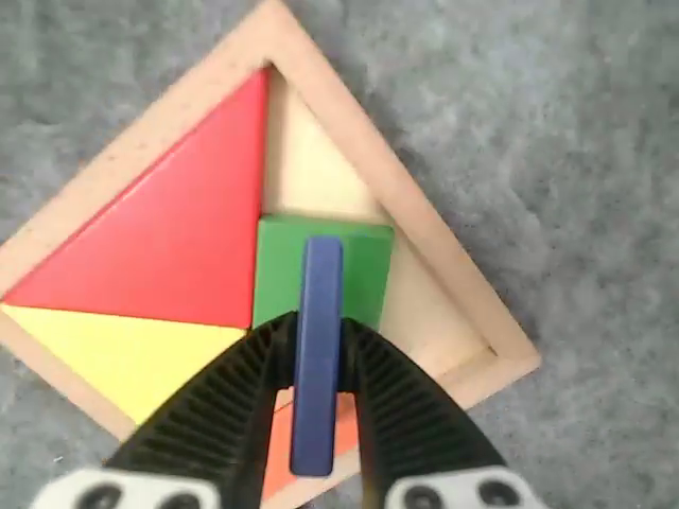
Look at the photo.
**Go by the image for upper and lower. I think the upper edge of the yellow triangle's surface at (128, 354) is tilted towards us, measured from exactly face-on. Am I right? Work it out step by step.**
Normal (right, down, forward): x=-0.03, y=0.43, z=-0.90
Result: yes

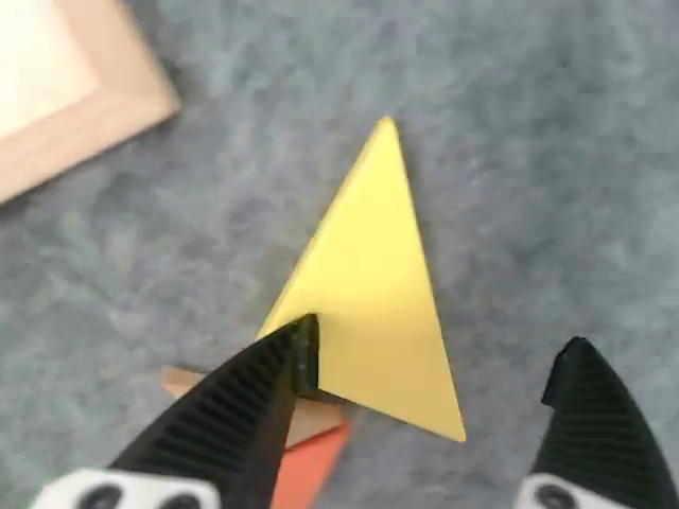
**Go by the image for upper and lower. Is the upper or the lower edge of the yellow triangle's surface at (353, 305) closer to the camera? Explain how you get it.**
Normal (right, down, forward): x=0.16, y=0.28, z=-0.95
Result: upper

